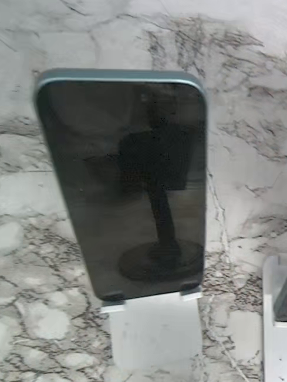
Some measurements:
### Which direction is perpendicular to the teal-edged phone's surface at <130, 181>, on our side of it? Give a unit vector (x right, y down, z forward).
[0.06, 0.66, -0.75]

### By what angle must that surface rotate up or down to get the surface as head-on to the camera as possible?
Turn it 40 degrees up

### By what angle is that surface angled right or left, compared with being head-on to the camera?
3 degrees right

